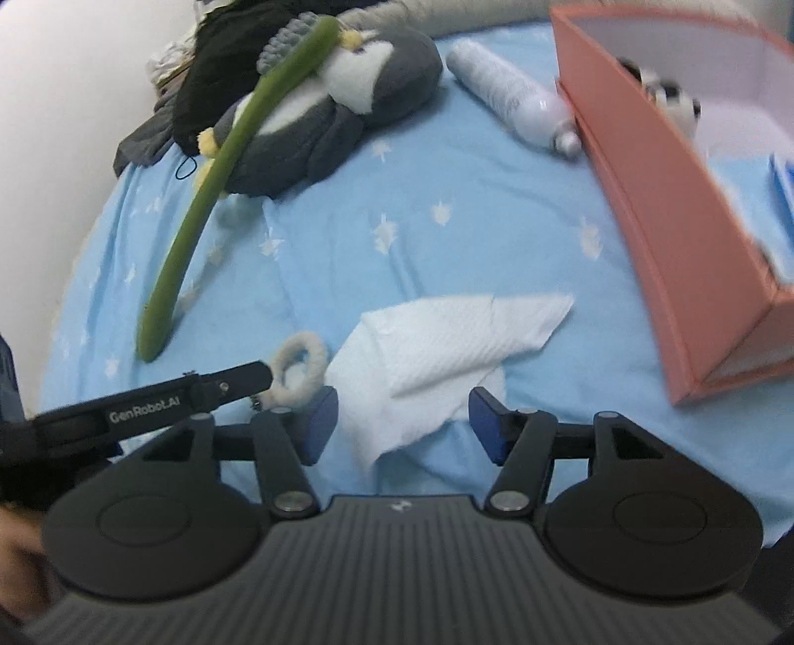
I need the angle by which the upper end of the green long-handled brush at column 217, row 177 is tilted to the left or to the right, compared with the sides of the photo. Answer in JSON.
{"direction": "right", "degrees": 28}
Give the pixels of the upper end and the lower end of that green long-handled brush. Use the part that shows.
column 328, row 14 and column 144, row 360
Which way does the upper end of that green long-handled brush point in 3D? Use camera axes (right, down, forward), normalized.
(0.44, -0.90, -0.05)
